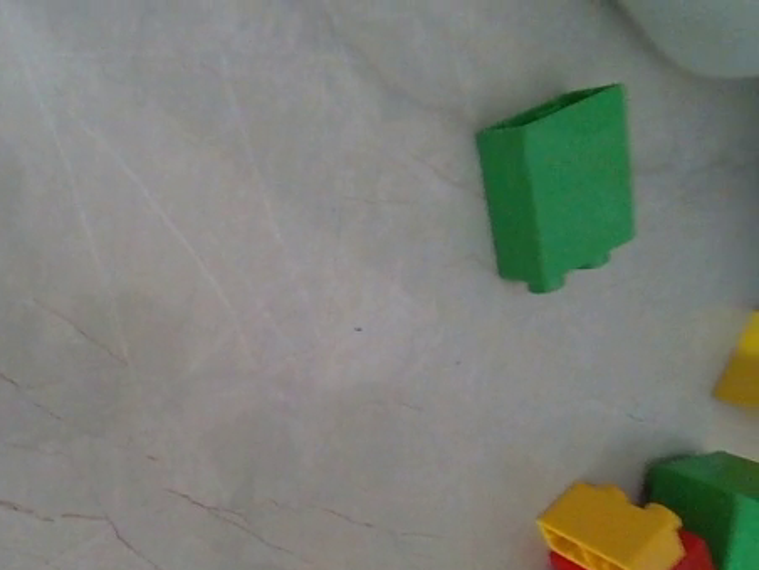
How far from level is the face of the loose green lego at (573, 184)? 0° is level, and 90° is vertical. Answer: 1°.
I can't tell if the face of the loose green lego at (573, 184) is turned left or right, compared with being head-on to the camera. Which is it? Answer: Right.
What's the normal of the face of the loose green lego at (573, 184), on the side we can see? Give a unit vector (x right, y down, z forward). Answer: [0.56, 0.12, -0.82]
